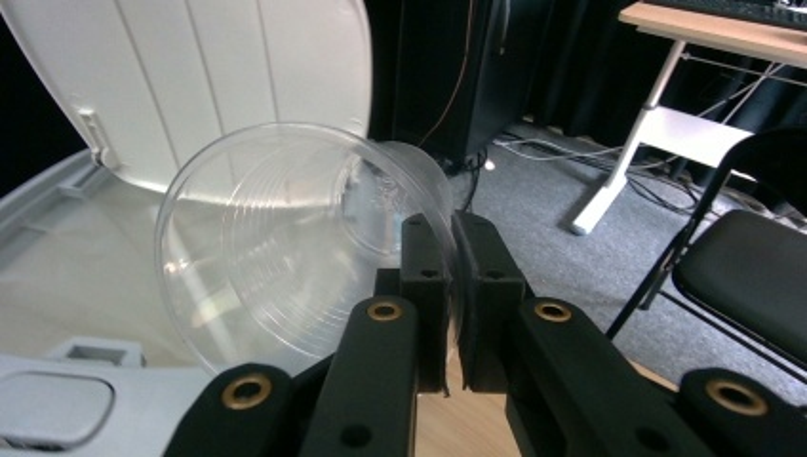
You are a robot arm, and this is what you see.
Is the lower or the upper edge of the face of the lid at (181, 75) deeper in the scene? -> lower
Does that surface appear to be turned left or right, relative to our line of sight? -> left
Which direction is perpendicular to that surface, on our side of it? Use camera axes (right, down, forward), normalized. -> x=-0.07, y=0.69, z=-0.72
